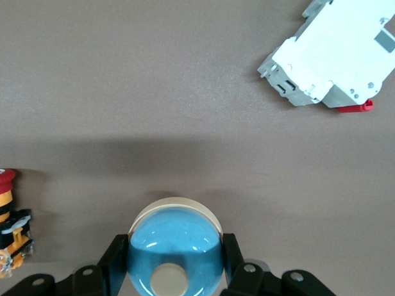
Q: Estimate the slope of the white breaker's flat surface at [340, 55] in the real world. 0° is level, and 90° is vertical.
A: 1°.
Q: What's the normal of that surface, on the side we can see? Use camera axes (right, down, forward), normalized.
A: (0.03, 0.11, -0.99)
